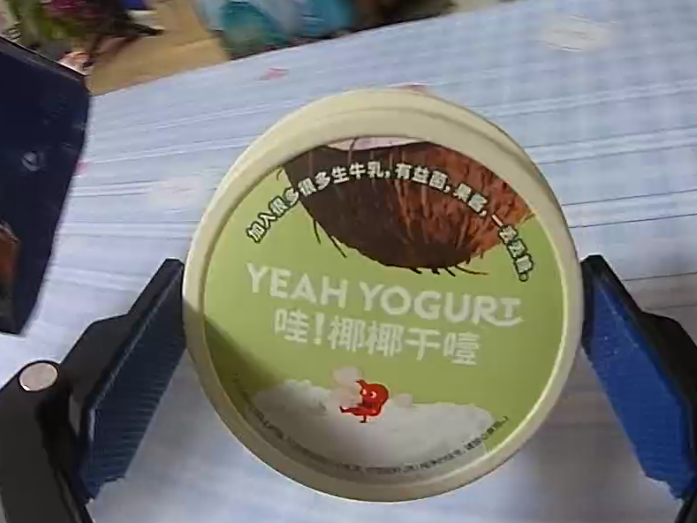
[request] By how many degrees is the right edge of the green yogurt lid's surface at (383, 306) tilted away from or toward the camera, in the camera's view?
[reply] toward the camera by 2°
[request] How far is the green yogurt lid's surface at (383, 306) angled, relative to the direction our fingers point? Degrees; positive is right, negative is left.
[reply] -2
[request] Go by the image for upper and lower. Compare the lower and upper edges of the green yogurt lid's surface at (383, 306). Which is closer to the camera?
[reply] the upper edge
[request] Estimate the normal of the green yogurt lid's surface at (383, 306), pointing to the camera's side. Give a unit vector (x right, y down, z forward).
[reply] x=-0.10, y=0.20, z=-0.97
